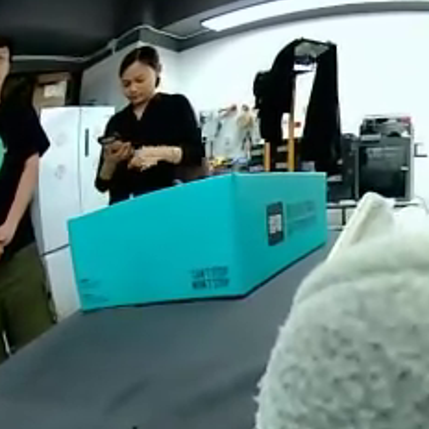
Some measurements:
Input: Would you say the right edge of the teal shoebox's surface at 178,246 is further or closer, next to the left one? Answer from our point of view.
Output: closer
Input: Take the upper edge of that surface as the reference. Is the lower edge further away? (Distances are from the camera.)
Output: yes
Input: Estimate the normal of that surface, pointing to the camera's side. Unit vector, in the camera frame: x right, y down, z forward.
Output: x=-0.52, y=0.11, z=-0.85
